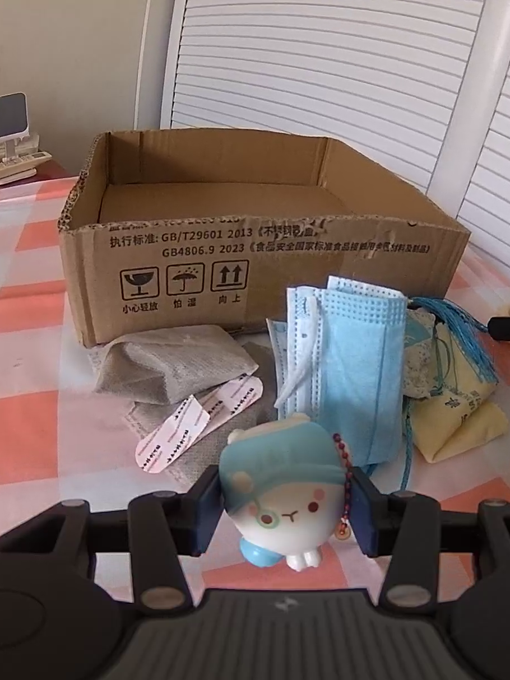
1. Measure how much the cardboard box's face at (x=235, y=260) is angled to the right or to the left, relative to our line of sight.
15 deg right
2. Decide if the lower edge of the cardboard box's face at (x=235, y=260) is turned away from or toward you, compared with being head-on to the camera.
Away
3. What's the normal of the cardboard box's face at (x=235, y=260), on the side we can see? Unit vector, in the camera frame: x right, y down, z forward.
x=0.27, y=0.66, z=-0.71
